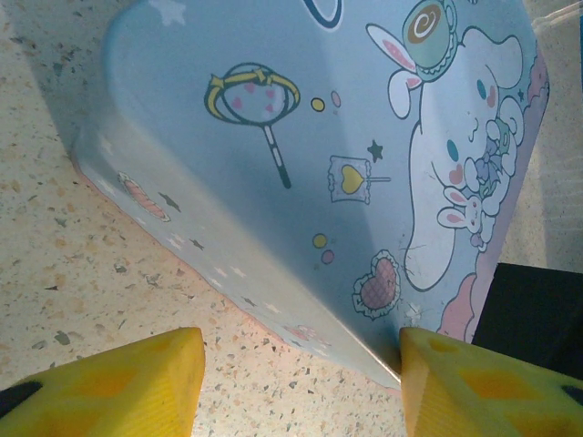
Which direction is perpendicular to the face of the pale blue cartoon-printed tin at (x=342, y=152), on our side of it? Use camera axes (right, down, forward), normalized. [0.56, -0.05, -0.83]
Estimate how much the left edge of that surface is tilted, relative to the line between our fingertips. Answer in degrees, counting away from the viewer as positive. -35
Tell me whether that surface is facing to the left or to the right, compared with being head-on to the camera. Right.
